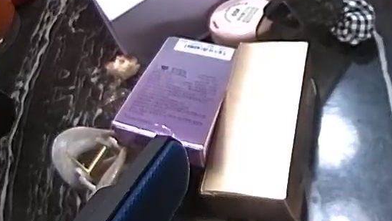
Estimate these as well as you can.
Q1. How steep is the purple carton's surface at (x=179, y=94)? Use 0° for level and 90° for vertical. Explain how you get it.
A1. Normal (right, down, forward): (0.00, -0.74, -0.67)
Up: (-0.33, -0.55, -0.76)
Result: 22 degrees

